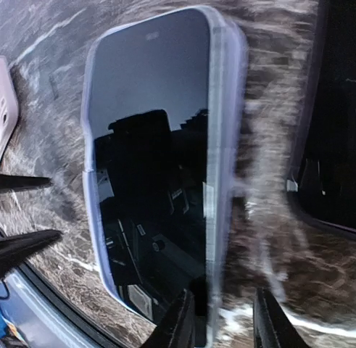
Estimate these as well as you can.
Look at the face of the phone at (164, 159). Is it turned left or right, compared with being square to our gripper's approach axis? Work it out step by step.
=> Normal (right, down, forward): [-0.51, 0.22, -0.83]
Fingers: [0.17, -0.43, 0.89]
Result: Left.
